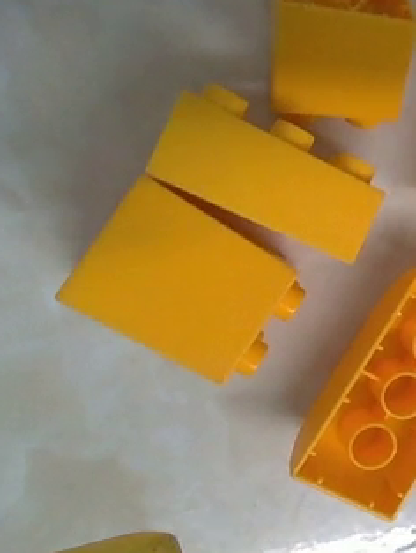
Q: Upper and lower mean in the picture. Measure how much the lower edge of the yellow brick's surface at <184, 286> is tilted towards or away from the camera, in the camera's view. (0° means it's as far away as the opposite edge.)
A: 7° away
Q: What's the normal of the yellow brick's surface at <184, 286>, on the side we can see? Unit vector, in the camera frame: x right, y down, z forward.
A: (-0.02, 0.11, -0.99)
